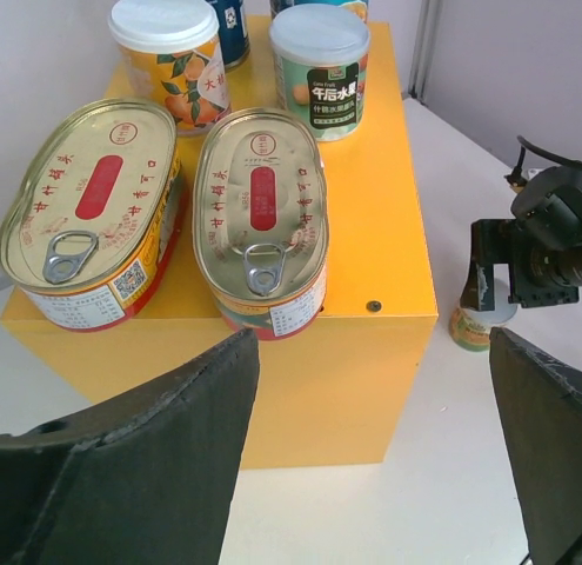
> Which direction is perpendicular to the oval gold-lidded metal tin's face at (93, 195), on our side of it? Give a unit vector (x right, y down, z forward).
(-0.05, -0.58, -0.82)
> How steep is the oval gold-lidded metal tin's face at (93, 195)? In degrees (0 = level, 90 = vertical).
1°
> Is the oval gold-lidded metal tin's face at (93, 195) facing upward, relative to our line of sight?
yes
